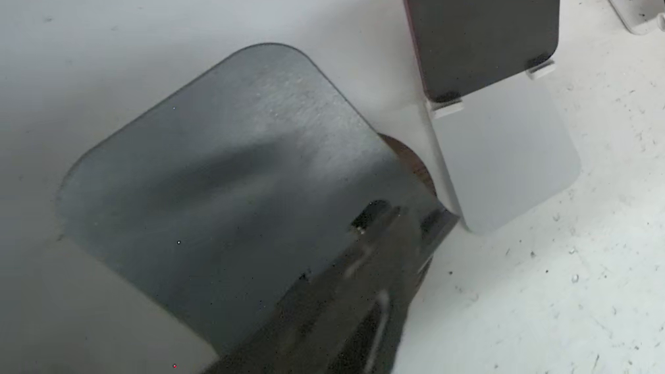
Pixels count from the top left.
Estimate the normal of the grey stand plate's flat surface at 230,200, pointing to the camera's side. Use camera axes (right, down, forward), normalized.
(0.18, 0.17, -0.97)

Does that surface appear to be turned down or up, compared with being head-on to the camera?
Down

